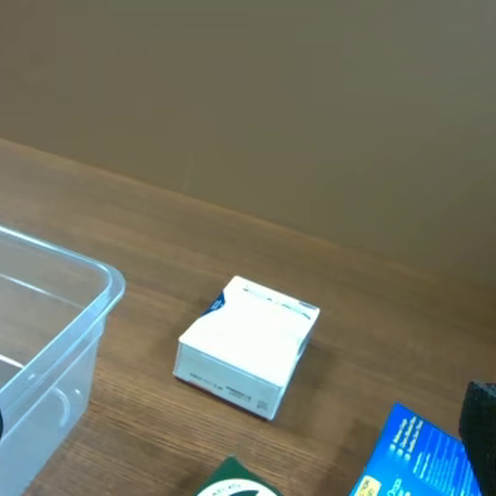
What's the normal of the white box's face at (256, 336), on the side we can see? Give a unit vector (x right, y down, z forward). (0.22, -0.84, -0.50)
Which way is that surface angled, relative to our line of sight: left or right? Right.
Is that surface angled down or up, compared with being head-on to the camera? Up.
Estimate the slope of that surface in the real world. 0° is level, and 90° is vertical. 3°.
